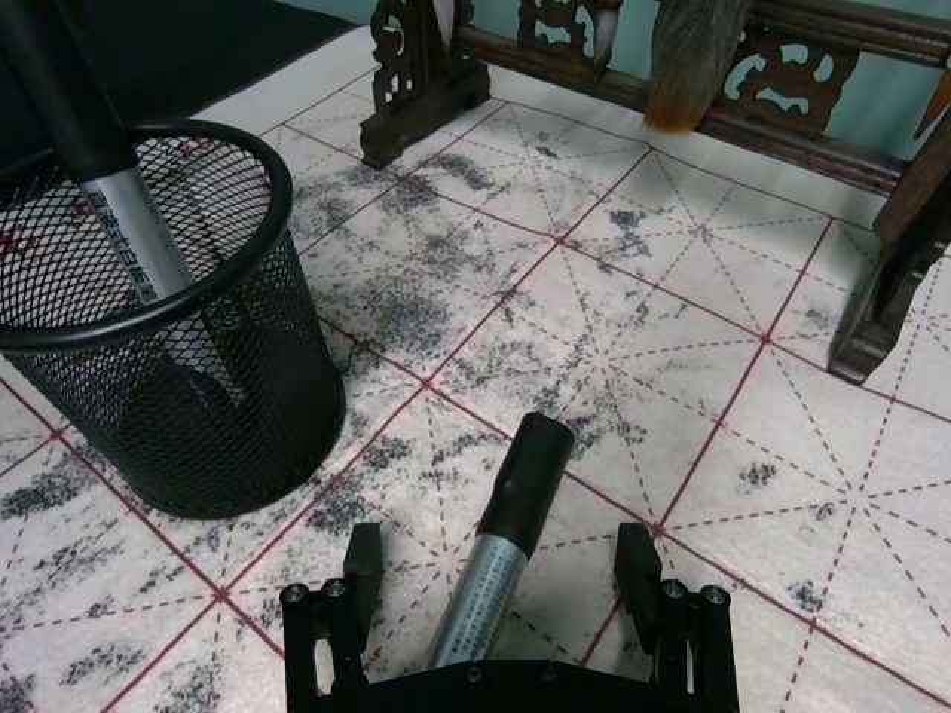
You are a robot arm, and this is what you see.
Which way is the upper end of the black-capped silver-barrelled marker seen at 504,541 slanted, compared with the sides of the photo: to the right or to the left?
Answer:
right
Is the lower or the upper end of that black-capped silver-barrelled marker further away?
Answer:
upper
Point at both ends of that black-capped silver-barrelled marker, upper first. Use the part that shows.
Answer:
553,419 and 450,678
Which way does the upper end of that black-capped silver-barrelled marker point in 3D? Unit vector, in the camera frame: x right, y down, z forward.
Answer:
[0.39, -0.76, 0.52]
